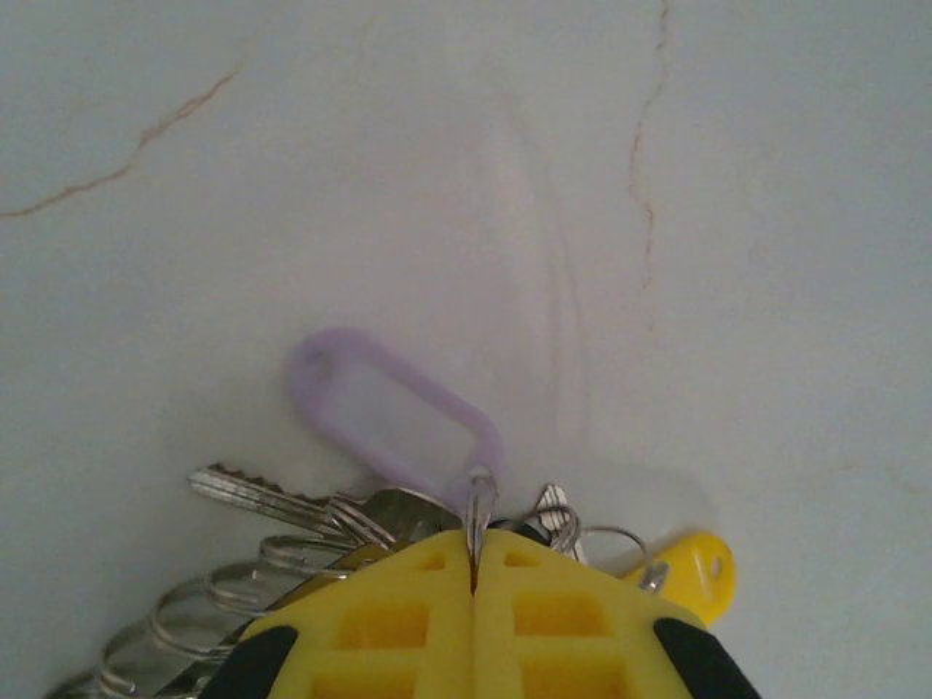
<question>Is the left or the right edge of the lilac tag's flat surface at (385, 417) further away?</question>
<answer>Right</answer>
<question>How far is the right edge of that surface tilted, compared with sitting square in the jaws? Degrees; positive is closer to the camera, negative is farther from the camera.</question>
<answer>-21</answer>
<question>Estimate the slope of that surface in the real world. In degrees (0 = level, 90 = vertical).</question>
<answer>0 degrees</answer>
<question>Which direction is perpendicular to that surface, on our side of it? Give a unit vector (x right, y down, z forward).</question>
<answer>(0.34, -0.11, -0.93)</answer>
